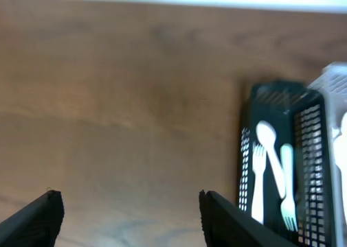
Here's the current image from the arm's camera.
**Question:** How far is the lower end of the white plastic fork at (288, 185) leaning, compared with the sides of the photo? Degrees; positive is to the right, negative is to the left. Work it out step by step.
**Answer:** Ends: lower (289, 230); upper (287, 143)
Result: 1

